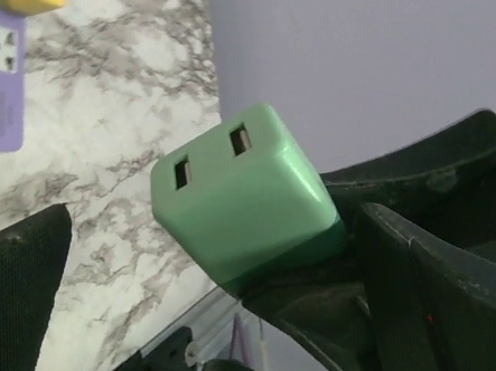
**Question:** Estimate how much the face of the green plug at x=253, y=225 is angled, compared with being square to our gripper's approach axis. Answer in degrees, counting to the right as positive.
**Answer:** 7

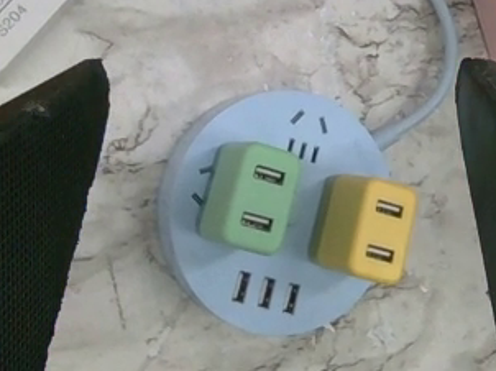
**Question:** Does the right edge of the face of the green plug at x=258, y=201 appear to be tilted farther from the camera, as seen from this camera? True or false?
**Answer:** true

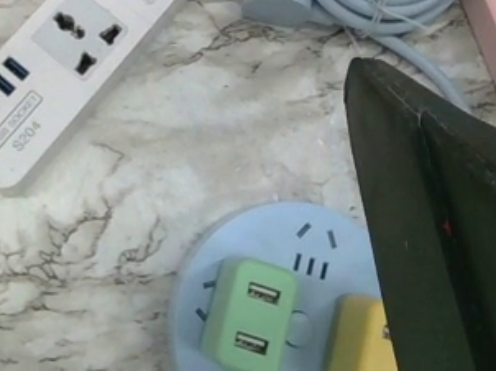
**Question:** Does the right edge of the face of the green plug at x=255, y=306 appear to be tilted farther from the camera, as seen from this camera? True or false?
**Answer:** true

